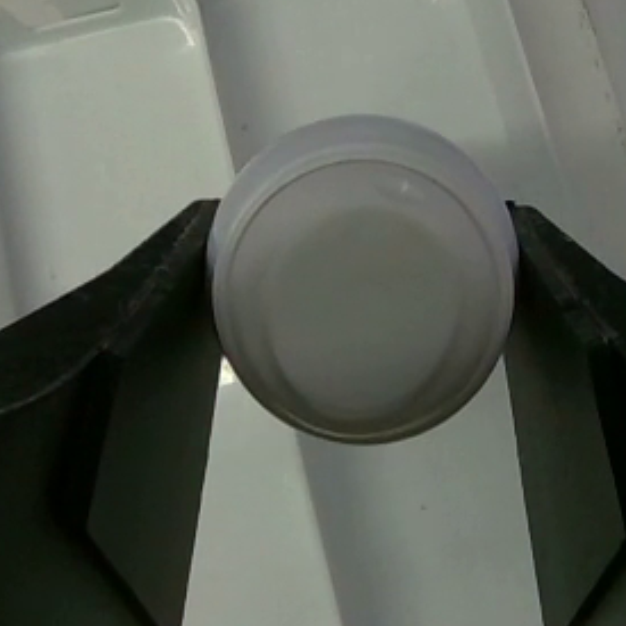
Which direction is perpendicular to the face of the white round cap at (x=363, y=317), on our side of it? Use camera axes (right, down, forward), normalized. [-0.06, 0.34, -0.94]
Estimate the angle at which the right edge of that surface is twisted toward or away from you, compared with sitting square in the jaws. 0 degrees
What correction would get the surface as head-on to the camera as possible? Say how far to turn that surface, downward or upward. Turn it upward by 20 degrees
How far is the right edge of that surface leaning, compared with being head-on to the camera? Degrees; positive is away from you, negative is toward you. -1
